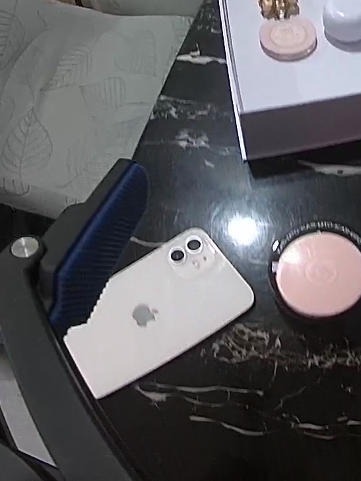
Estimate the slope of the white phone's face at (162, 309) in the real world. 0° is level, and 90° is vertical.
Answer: 1 degree
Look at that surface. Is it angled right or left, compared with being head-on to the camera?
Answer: Left
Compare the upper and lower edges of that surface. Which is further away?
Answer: The upper edge
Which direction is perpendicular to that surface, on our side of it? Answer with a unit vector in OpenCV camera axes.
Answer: [-0.22, -0.30, -0.93]
